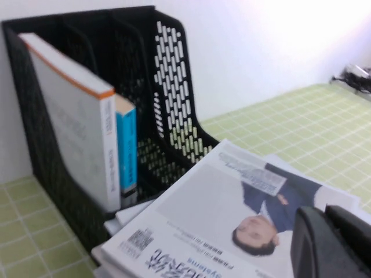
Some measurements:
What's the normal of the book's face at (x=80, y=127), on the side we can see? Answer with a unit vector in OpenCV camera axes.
x=-0.70, y=0.39, z=-0.59

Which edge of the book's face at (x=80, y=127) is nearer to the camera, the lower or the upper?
The upper edge

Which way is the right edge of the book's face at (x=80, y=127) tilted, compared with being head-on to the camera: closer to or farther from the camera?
Closer to the camera

